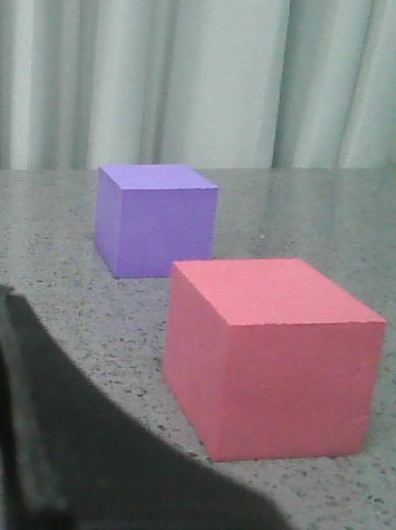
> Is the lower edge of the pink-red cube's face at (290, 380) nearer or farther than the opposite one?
Farther.
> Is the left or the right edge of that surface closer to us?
Left.
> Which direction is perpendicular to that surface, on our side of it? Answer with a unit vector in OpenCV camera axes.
[0.33, 0.39, -0.86]
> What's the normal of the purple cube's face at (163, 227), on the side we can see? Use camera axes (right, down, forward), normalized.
[0.33, 0.41, -0.85]
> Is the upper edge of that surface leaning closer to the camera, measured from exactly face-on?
Yep.
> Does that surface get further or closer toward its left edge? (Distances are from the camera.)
Closer.
